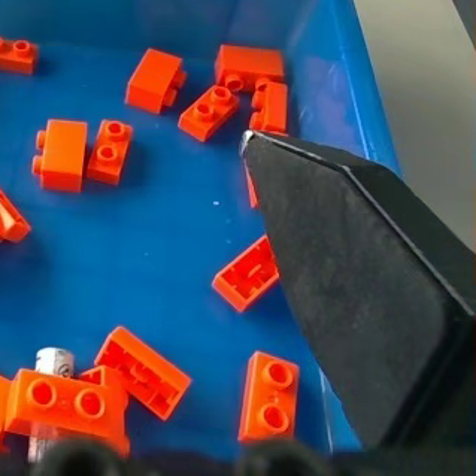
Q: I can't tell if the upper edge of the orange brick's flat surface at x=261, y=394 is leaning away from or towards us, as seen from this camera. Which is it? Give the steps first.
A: Normal (right, down, forward): [0.31, -0.46, -0.83]
Result: Away
